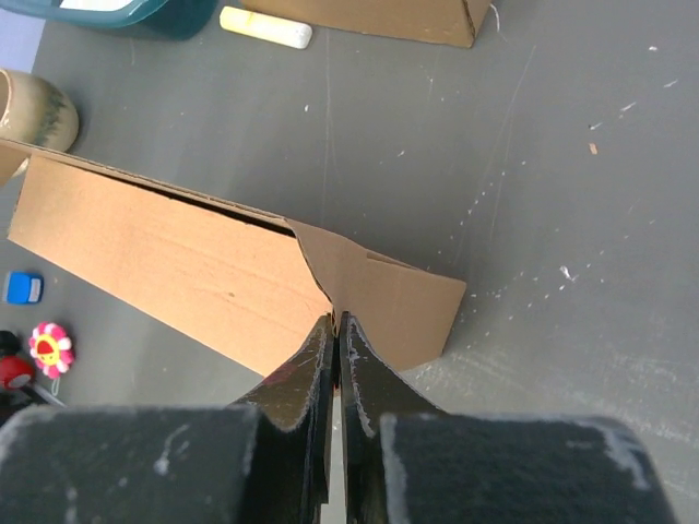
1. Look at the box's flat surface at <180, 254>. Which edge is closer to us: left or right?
right
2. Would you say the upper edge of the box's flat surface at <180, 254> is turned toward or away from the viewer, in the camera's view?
away
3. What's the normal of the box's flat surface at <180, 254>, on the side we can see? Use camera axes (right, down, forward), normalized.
(-0.42, -0.16, -0.89)
